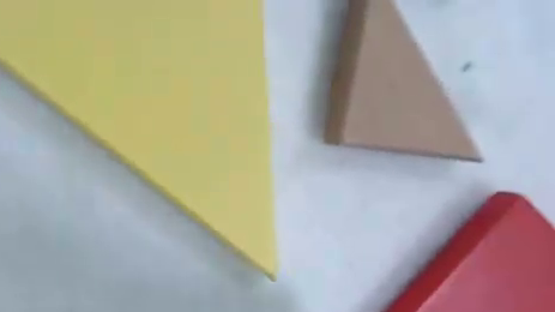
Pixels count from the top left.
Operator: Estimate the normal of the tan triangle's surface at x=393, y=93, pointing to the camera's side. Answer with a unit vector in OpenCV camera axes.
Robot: (0.25, -0.02, -0.97)
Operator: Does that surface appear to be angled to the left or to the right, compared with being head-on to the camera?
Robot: to the right
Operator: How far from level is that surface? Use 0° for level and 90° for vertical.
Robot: 1 degree
